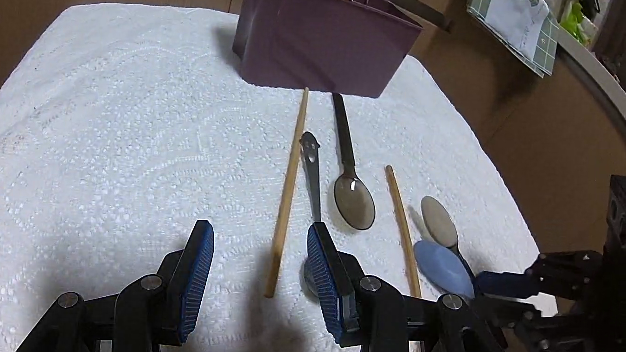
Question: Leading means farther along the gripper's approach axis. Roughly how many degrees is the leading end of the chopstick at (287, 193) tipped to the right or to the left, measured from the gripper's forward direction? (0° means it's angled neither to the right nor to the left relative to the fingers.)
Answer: 14° right.

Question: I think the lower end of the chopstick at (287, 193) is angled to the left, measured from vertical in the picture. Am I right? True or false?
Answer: True.

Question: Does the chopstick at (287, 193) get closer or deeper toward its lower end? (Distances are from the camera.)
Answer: Closer.

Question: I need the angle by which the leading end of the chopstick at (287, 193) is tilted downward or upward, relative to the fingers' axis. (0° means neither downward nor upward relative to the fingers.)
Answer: 30° up.

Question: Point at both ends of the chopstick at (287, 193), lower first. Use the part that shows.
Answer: (267, 297) and (305, 88)

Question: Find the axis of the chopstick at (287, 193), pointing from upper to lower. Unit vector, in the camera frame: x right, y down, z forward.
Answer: [-0.08, 0.74, -0.66]

